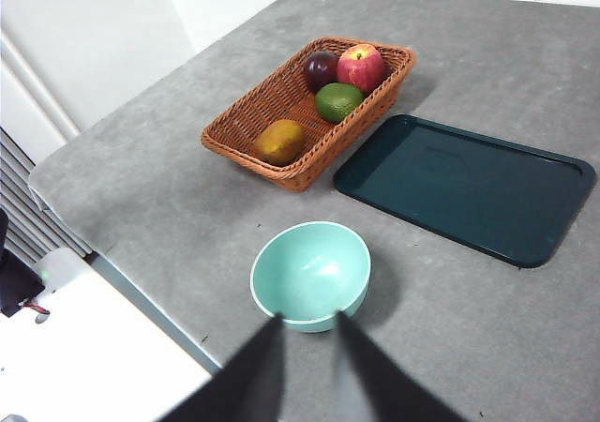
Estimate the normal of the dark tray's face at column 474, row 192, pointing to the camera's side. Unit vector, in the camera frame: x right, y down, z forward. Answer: [-0.25, -0.66, -0.71]
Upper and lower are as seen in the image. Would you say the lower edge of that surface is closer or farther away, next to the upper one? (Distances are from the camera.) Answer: closer
